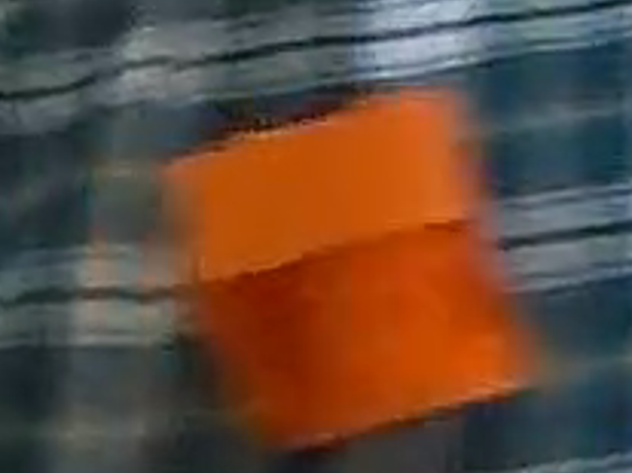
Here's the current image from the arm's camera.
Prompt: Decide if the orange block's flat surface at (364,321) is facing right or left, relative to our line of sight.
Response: right

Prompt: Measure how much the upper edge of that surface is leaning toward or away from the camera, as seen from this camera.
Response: toward by 48 deg

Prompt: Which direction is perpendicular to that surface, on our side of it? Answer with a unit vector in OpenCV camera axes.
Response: [0.09, 0.71, -0.70]

